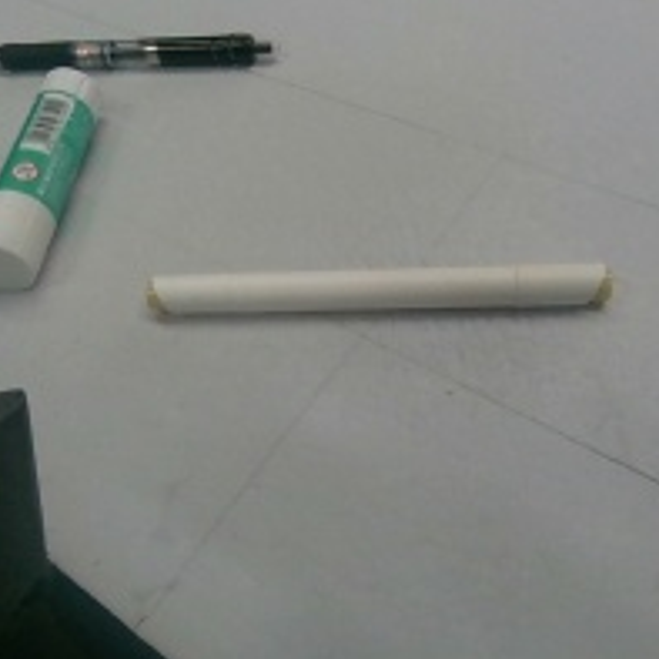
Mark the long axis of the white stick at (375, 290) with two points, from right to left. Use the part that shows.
(610, 283) and (148, 297)
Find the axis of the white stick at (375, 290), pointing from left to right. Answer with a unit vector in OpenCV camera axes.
[0.99, -0.02, -0.17]
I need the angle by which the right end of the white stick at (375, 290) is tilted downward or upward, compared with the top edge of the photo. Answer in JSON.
{"direction": "up", "degrees": 2}
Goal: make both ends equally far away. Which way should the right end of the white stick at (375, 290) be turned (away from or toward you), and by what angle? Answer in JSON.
{"turn": "away", "degrees": 7}
